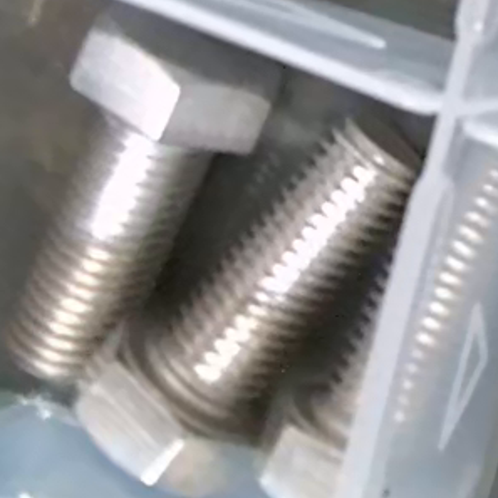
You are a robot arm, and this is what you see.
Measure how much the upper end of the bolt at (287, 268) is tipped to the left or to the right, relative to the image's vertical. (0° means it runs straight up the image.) 40° to the right
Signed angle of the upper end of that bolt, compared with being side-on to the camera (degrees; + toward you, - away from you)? 18
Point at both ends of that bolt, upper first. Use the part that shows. (397, 136) and (167, 413)
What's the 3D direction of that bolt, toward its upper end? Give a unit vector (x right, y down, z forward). (0.61, -0.73, -0.31)
